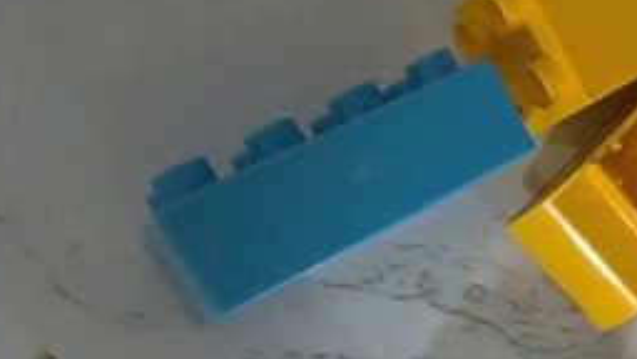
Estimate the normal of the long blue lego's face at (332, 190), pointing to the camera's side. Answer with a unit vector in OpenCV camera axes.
(0.19, -0.20, -0.96)
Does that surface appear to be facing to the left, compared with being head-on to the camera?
Nope
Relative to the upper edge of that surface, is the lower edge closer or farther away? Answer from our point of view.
Closer
